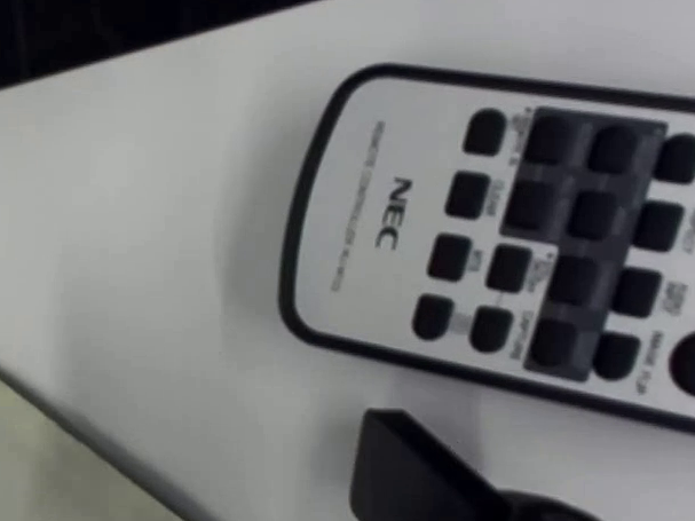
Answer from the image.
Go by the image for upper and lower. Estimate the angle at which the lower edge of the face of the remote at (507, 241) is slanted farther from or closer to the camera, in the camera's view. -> 2 deg closer to the camera
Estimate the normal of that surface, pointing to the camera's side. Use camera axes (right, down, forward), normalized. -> x=0.03, y=-0.02, z=-1.00
